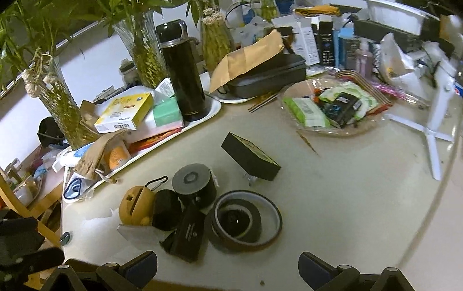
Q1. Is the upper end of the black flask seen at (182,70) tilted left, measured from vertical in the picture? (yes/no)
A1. yes

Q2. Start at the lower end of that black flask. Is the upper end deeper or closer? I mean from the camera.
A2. closer

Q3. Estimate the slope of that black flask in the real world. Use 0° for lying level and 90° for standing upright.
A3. 86 degrees

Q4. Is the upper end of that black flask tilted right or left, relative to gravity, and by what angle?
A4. 4 degrees right

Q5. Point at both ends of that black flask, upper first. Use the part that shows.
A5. (171,21) and (195,120)

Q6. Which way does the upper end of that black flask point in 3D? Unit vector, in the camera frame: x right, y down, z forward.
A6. x=-0.12, y=-0.81, z=-0.58

